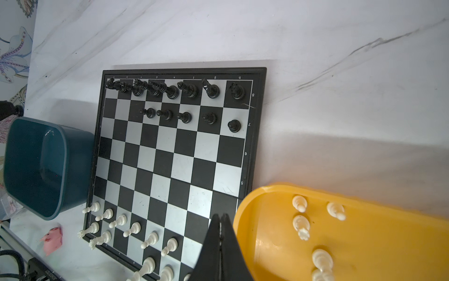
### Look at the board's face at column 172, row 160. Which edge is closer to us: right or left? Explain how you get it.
Normal (right, down, forward): (-0.33, -0.01, -0.94)
Result: Right

